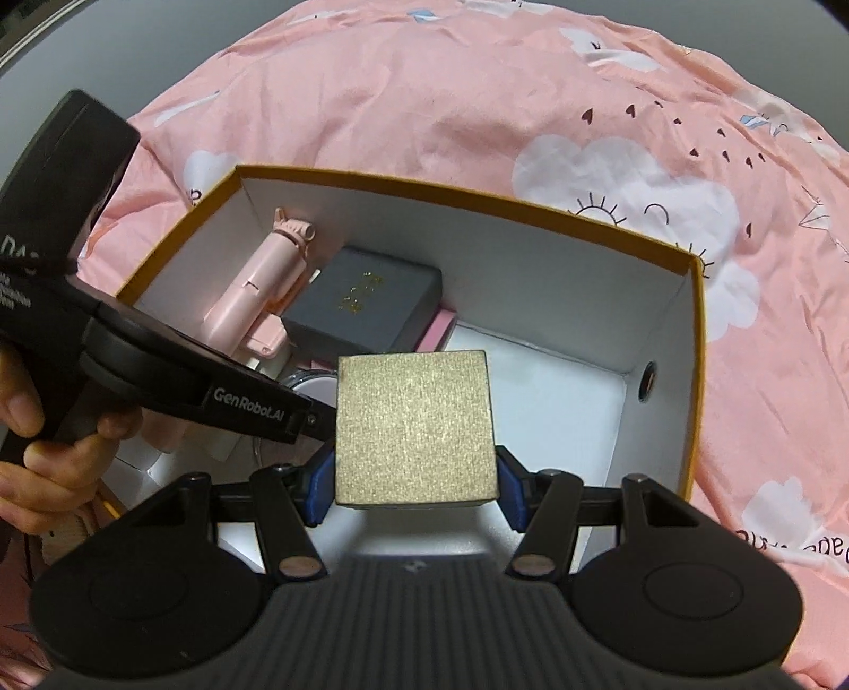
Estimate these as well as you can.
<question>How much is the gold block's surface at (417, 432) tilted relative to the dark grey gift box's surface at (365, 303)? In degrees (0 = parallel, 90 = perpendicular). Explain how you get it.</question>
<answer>Normal (right, down, forward): [-0.01, -0.53, -0.85]
Other normal: [-0.05, -0.58, -0.81]
Result: 4 deg</answer>
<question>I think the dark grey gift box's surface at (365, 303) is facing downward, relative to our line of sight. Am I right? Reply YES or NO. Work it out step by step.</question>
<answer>Normal (right, down, forward): [-0.05, -0.58, -0.81]
Result: NO</answer>
